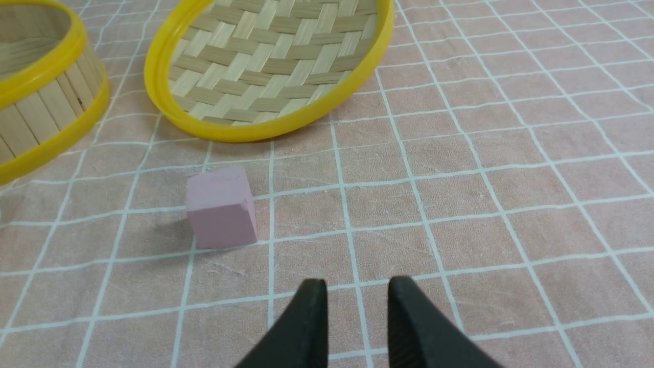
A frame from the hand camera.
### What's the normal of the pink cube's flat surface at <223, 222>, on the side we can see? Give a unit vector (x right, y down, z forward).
(0.13, 0.65, -0.75)

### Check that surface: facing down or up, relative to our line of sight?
down

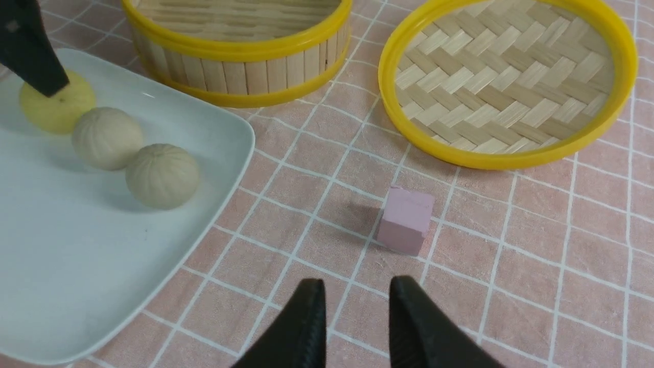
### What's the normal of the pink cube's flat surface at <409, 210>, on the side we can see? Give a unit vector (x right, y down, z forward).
(0.05, -0.62, -0.78)

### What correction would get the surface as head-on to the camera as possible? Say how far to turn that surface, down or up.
turn it 36° down

